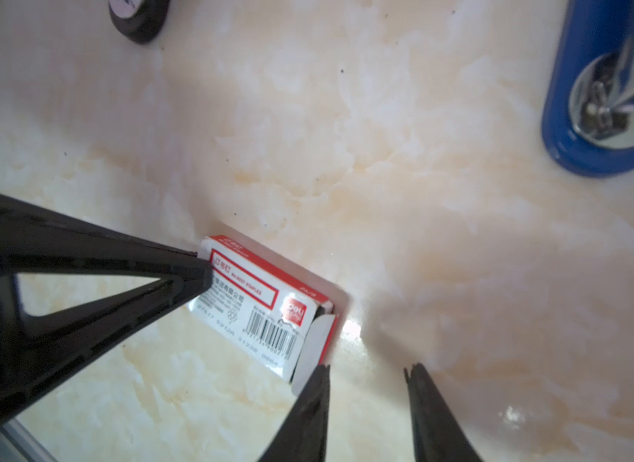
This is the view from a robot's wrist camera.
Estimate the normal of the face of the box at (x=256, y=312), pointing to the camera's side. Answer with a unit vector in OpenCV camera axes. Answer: [-0.50, 0.01, -0.87]
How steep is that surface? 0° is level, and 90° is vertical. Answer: 3°
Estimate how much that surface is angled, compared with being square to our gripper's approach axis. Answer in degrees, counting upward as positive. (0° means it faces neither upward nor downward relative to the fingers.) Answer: 26
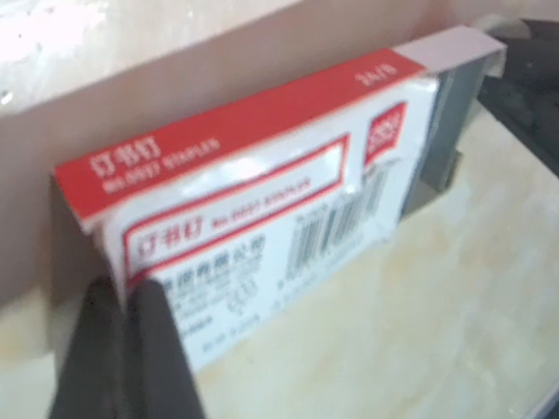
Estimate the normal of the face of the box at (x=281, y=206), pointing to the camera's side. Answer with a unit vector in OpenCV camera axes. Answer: [0.66, 0.54, -0.51]
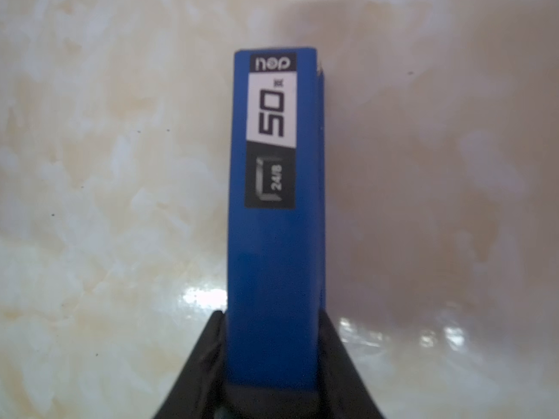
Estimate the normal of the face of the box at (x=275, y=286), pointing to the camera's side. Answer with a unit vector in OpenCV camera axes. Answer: [-0.09, 0.10, -0.99]
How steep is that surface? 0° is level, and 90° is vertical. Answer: 11°
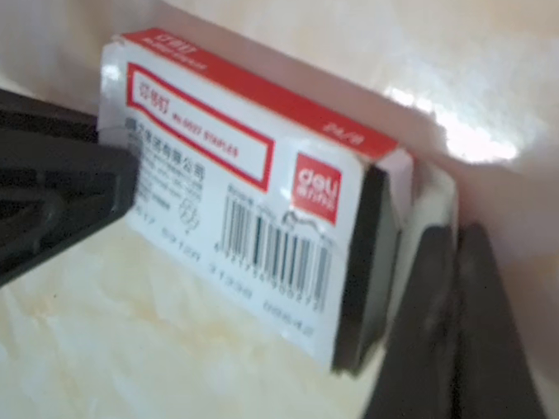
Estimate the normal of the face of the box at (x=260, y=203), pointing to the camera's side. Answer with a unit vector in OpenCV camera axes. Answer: [-0.66, 0.38, -0.65]
